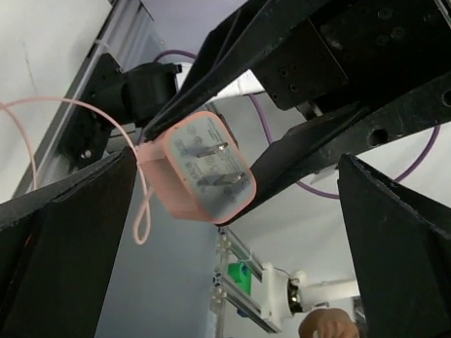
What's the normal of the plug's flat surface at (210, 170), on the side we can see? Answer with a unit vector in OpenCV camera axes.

(0.41, -0.04, -0.91)

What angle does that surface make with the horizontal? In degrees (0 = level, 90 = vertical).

44°

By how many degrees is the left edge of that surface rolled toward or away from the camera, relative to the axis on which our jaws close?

28° toward

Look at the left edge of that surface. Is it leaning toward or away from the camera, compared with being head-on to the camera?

Toward

